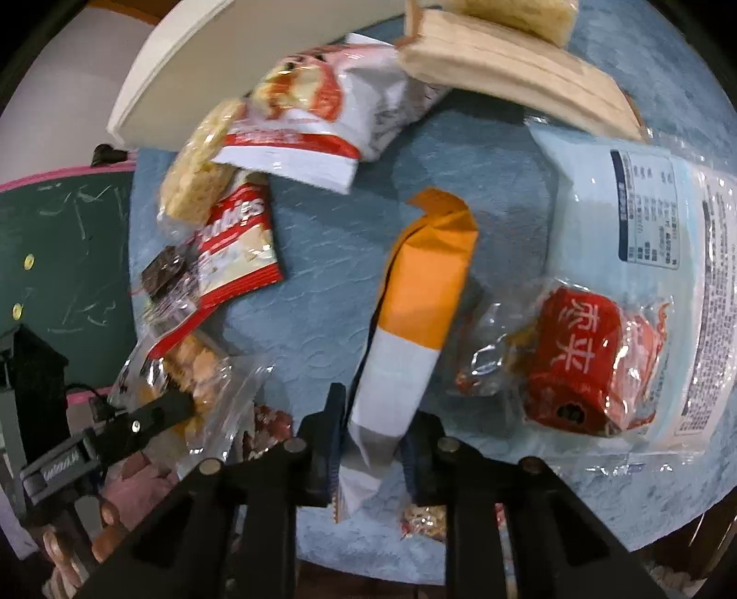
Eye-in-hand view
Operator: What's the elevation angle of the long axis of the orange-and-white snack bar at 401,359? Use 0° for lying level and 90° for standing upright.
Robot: 3°
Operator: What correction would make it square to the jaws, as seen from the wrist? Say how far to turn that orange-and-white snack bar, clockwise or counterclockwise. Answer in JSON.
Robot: {"turn": "CCW", "degrees": 15}
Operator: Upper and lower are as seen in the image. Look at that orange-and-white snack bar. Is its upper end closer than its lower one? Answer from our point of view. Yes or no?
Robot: Yes
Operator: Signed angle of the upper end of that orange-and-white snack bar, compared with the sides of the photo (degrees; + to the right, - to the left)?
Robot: 19
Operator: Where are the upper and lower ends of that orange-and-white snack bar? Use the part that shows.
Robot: 452,193 and 339,520
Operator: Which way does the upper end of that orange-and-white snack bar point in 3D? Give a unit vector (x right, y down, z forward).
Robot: (0.26, -0.94, -0.20)
